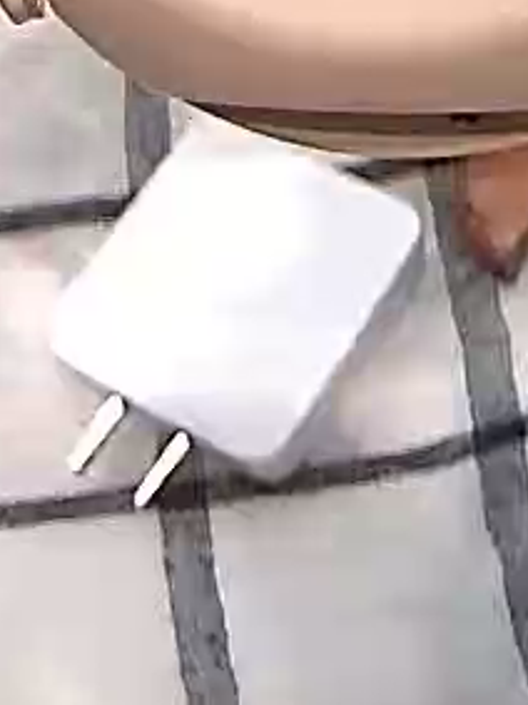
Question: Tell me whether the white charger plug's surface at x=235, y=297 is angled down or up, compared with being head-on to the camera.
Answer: Up.

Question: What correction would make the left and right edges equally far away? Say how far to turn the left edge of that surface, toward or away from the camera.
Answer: Turn it 7° toward the camera.

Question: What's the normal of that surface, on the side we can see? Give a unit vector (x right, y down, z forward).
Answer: (-0.11, -0.23, -0.97)

